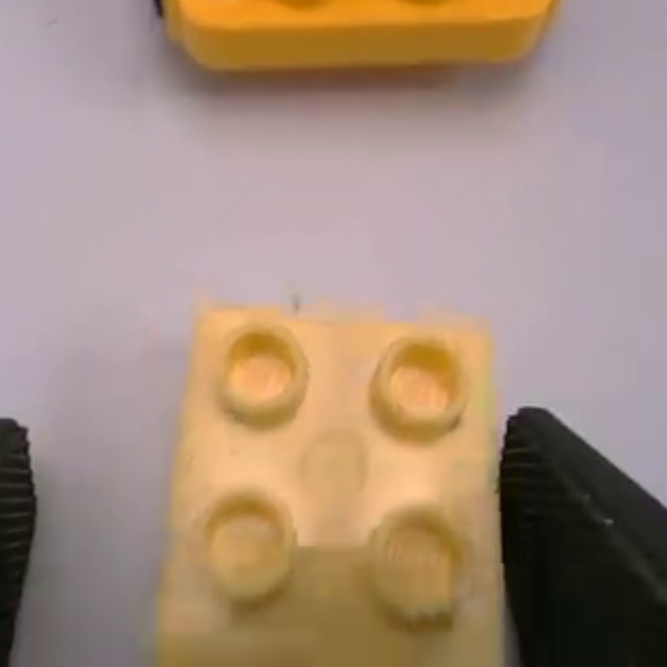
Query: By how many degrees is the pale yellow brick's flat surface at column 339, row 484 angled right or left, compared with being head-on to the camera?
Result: 3 degrees right.
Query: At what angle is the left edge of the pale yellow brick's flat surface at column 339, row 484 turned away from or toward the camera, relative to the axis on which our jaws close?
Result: 1 degree away.
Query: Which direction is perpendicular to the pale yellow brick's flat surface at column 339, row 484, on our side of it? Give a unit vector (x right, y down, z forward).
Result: [0.05, -0.26, -0.96]
